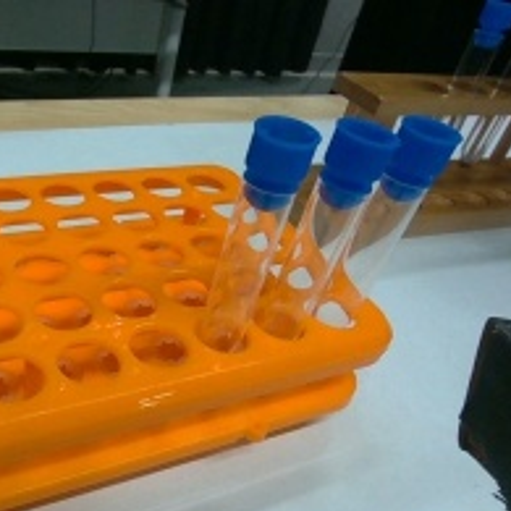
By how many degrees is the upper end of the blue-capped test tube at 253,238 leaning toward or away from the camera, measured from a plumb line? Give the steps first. Ends: upper 292,118; lower 217,349
Axis, lower to upper (right, down, forward): x=0.25, y=-0.77, z=-0.59
Up: x=0.27, y=-0.80, z=-0.53
Result: toward by 5 deg
